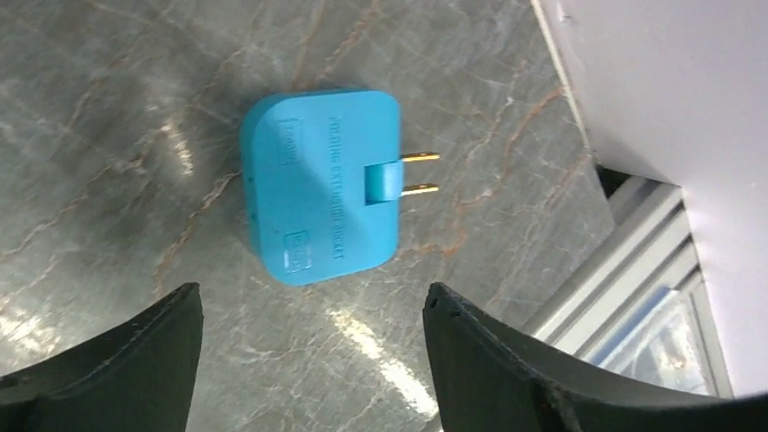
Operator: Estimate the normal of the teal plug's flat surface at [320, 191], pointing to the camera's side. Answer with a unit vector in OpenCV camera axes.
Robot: [0.52, 0.28, -0.81]
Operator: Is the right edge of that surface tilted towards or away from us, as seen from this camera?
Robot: Away
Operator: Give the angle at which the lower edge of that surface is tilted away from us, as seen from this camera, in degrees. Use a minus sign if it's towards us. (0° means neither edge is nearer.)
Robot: 15
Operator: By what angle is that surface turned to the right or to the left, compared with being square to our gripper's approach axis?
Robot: Right by 27 degrees
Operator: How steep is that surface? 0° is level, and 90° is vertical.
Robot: 0 degrees
